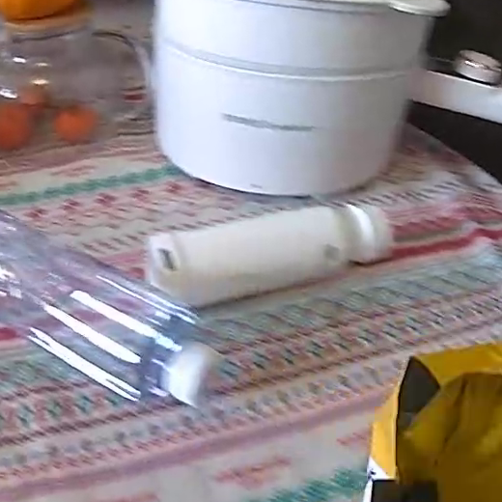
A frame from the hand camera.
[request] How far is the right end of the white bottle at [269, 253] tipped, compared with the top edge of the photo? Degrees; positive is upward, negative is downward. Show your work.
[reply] Ends: right [392, 227]; left [146, 283]
Result: 13
